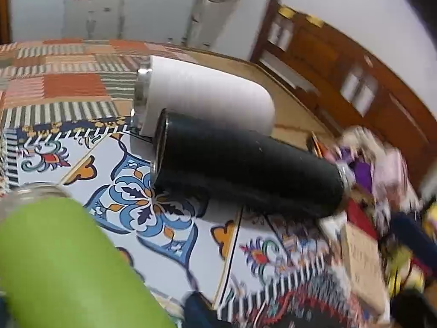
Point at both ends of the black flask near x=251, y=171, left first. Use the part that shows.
x=152, y=146 and x=344, y=204
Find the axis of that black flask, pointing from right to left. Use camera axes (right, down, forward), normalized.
(-0.90, -0.21, -0.39)
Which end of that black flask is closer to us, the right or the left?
Left.
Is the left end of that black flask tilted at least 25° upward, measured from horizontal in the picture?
No.
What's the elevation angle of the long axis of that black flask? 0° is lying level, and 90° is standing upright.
2°.
